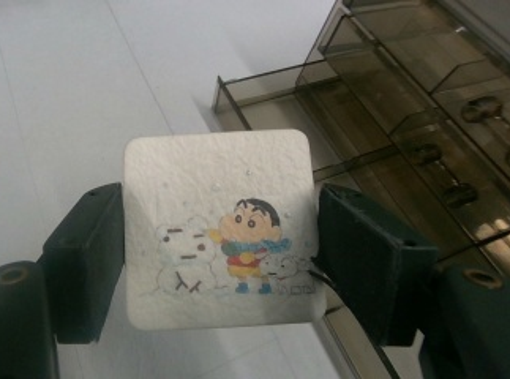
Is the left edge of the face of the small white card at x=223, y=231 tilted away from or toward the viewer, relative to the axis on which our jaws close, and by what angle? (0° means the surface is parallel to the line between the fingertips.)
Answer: 2 deg away from the viewer
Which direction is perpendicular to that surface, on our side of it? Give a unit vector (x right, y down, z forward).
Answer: (0.16, -0.15, -0.98)
